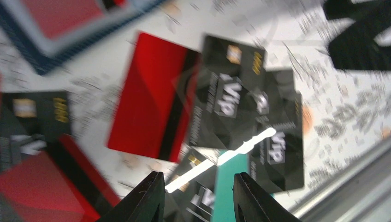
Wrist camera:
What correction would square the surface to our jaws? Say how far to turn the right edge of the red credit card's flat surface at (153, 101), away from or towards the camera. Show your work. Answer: Normal (right, down, forward): x=0.21, y=0.05, z=-0.98
Line between the fingertips: x=1.00, y=-0.01, z=-0.03
Result: turn it towards the camera by 14 degrees
